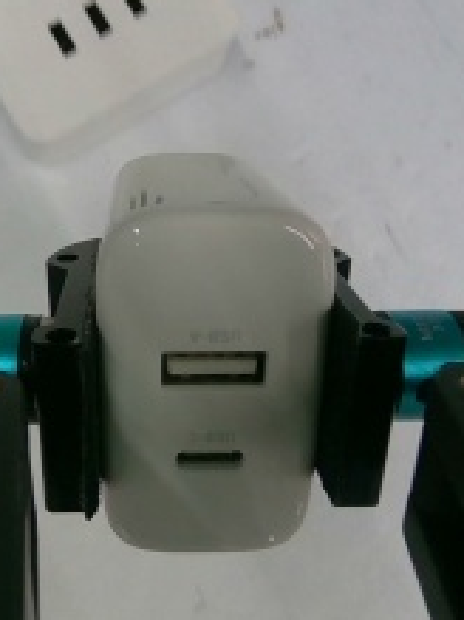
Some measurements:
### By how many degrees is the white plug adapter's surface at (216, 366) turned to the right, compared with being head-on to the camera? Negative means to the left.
7

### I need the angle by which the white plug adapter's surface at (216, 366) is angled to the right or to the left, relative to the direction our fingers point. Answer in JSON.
{"direction": "left", "degrees": 1}

